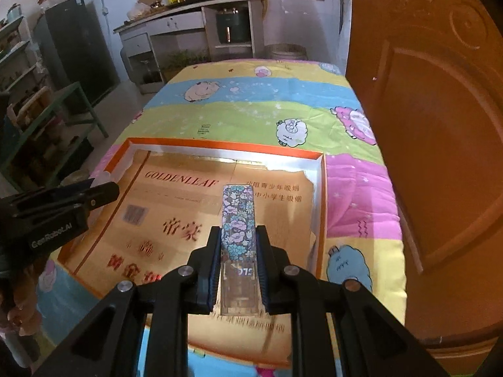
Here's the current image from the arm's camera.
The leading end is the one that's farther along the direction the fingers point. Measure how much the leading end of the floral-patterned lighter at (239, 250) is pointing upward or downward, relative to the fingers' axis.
38 degrees up
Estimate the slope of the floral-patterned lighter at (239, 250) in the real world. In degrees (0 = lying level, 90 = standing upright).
1 degree
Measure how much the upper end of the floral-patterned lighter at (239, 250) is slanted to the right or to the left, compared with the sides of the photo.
1 degree left
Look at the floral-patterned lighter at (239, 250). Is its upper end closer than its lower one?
No
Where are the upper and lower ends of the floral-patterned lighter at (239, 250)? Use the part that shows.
(238, 184) and (240, 315)
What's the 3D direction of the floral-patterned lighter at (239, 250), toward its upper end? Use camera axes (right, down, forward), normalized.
x=-0.05, y=-0.82, z=0.57
